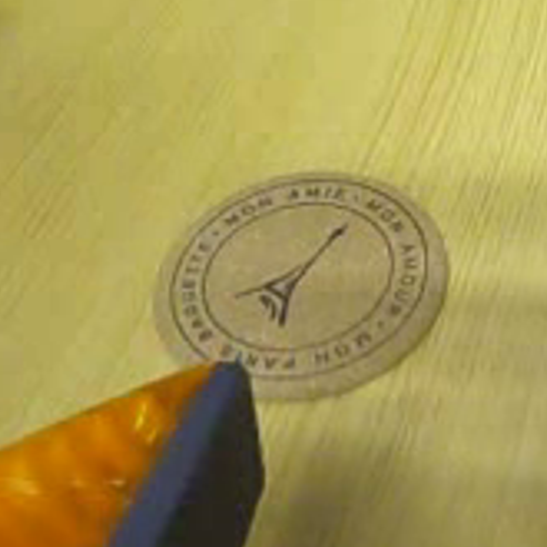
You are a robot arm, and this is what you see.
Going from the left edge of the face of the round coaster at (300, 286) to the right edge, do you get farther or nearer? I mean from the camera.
Nearer.

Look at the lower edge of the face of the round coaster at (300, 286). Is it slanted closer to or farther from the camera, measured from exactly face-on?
Closer to the camera.

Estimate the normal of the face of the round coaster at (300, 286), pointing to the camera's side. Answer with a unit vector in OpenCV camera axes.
x=-0.33, y=-0.56, z=-0.76

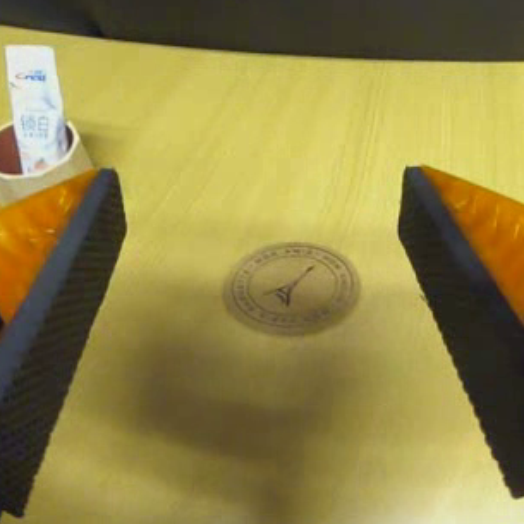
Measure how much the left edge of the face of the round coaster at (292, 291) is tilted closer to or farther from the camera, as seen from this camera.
Farther from the camera by 7 degrees.

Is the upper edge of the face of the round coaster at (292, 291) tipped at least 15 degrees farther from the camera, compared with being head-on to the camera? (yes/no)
Yes.

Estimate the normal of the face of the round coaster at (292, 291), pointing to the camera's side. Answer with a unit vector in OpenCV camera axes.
x=-0.14, y=-0.53, z=-0.84

